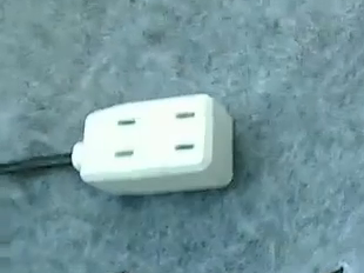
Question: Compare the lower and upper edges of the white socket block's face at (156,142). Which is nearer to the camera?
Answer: The lower edge.

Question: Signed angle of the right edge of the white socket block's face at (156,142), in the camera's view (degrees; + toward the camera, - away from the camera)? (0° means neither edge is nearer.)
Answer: 33

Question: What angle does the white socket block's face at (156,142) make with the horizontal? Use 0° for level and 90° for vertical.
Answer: 10°.

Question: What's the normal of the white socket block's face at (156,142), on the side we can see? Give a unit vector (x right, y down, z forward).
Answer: (-0.48, -0.30, -0.82)

